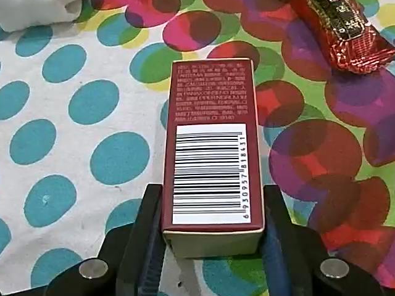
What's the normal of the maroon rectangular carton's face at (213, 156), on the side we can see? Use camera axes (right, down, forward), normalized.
(-0.07, -0.46, -0.89)

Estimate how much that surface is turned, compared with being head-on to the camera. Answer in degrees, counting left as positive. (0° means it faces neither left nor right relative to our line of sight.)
2

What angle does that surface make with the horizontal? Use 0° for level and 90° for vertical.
5°

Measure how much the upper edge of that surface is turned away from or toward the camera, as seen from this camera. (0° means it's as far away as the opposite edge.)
Away by 26°

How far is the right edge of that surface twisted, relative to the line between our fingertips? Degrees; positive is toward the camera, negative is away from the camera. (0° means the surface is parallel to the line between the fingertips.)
2

